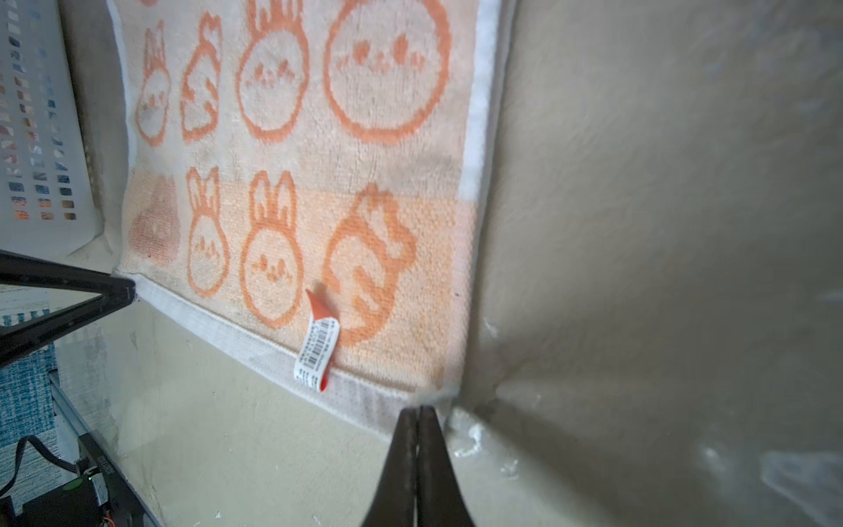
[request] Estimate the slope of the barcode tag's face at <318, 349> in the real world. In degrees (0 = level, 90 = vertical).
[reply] 10°
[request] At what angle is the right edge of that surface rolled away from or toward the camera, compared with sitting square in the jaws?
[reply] 24° toward
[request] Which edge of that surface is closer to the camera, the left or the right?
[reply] right
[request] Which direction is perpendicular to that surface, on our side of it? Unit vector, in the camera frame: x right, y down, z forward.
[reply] x=-0.38, y=0.02, z=-0.93
